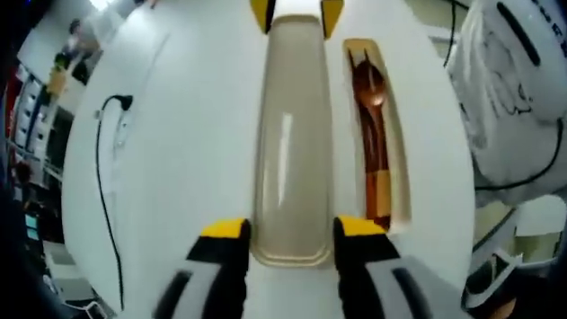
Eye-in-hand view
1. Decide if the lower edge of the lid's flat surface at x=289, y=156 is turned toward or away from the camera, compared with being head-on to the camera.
Toward the camera.
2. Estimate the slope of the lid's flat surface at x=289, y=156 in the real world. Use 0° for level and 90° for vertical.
5°.
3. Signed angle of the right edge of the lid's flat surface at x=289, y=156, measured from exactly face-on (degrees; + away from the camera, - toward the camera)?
-3
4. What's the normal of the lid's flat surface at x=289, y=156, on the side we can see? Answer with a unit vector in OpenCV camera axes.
x=-0.08, y=-0.22, z=-0.97
